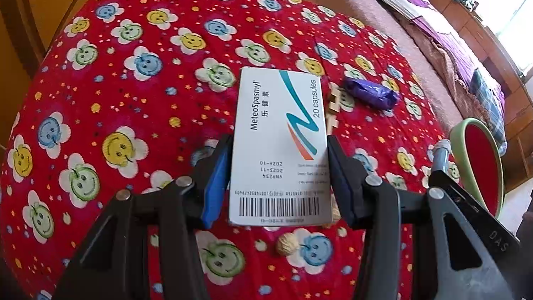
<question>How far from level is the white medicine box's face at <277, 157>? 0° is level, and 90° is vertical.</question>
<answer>12 degrees</answer>
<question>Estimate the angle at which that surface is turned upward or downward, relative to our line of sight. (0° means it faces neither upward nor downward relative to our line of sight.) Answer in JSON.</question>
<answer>{"direction": "up", "degrees": 17}</answer>
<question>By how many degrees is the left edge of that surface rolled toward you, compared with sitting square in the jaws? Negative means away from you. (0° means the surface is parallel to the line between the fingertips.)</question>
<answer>10</answer>
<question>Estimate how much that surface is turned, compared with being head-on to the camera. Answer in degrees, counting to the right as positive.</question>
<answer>10</answer>
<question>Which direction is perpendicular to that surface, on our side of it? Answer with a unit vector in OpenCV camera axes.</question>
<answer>(0.12, -0.32, -0.94)</answer>
